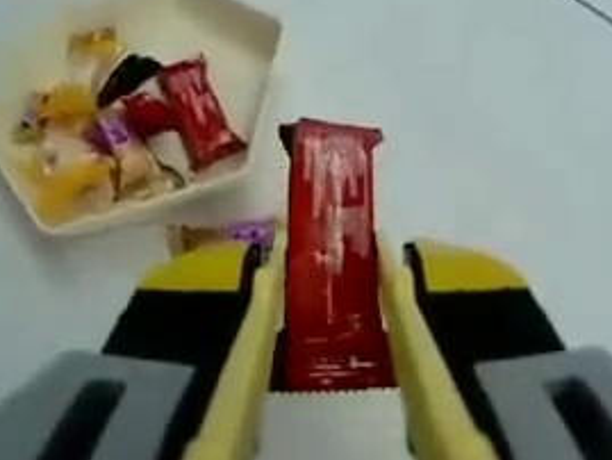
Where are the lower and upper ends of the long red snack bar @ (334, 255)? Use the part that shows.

(335, 390) and (333, 118)

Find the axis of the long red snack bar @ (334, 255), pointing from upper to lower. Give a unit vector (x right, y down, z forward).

(-0.04, 0.82, -0.57)

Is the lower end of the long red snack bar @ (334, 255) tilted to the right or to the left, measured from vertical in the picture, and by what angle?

0 degrees

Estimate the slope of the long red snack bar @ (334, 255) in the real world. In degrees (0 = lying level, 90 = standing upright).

10 degrees

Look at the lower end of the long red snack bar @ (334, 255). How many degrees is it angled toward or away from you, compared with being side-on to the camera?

35 degrees toward

